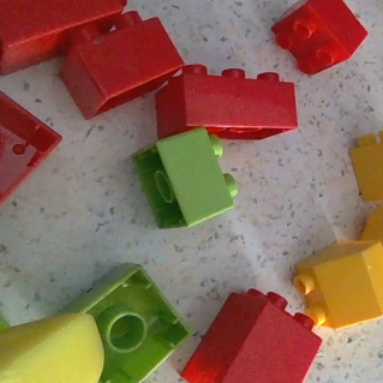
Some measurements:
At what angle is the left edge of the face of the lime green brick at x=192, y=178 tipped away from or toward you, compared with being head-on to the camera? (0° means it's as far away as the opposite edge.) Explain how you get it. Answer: Normal (right, down, forward): x=0.31, y=-0.07, z=-0.95
Result: toward me by 19°
